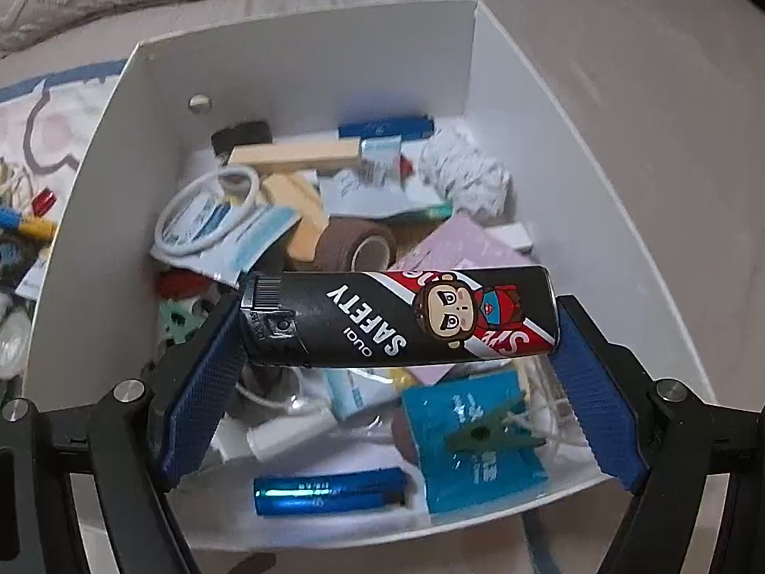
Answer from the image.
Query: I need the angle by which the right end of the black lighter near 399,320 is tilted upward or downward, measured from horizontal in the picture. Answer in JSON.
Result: {"direction": "up", "degrees": 3}
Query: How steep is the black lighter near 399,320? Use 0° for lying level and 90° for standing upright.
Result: 1 degree
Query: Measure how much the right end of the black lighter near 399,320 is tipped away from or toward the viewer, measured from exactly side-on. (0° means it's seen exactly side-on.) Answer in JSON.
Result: {"direction": "none", "degrees": 0}
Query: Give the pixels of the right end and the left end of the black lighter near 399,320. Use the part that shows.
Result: 556,304 and 241,323
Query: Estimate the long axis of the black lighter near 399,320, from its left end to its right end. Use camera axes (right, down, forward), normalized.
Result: [1.00, -0.06, -0.03]
